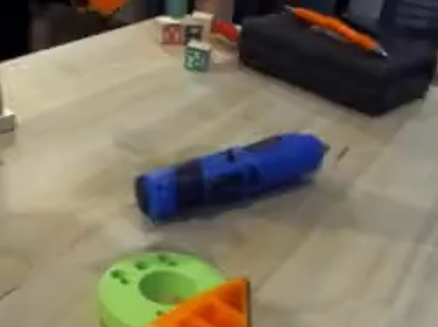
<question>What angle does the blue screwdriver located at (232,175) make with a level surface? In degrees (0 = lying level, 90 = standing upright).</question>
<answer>2 degrees.</answer>
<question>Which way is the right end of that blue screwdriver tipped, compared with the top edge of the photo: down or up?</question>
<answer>Up.</answer>
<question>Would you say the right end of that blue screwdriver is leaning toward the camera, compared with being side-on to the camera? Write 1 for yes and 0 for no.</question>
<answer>0</answer>
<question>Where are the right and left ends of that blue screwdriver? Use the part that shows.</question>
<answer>(327,146) and (138,205)</answer>
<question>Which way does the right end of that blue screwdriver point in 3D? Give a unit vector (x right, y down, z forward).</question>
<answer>(0.77, -0.22, 0.60)</answer>
